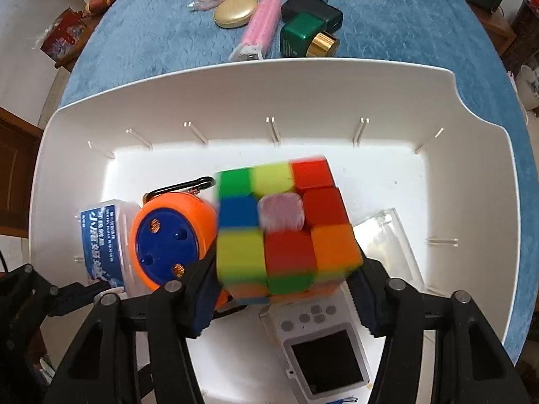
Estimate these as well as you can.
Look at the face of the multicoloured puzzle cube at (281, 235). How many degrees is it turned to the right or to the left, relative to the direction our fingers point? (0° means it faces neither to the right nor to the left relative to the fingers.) to the left by 6 degrees
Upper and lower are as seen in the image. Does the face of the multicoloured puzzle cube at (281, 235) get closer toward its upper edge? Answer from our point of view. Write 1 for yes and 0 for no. 0
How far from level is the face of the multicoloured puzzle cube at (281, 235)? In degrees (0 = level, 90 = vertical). 17 degrees
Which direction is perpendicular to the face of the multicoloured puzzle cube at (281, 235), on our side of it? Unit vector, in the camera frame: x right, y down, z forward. (-0.13, -0.41, -0.90)
